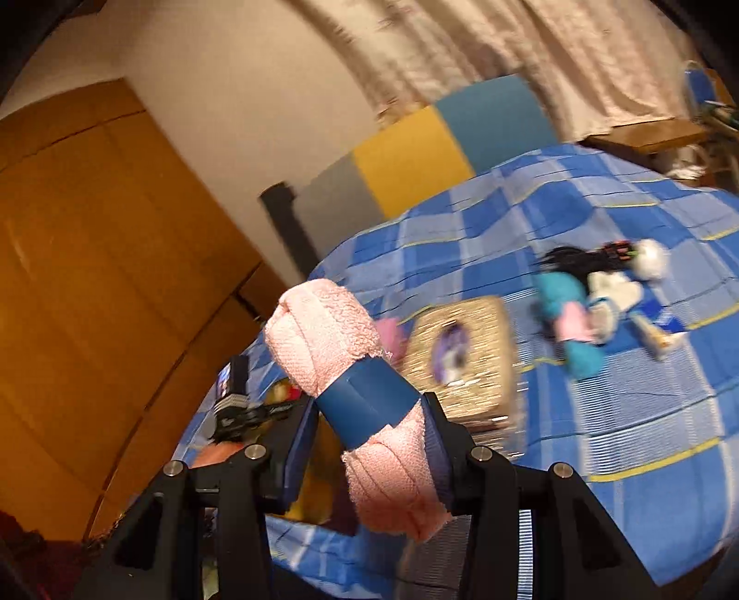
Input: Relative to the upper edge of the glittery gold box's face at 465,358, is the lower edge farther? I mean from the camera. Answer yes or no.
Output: no
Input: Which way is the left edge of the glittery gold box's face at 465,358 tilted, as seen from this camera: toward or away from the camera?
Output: away
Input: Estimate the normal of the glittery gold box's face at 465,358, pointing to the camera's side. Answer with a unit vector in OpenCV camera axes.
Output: x=-0.48, y=-0.75, z=-0.45
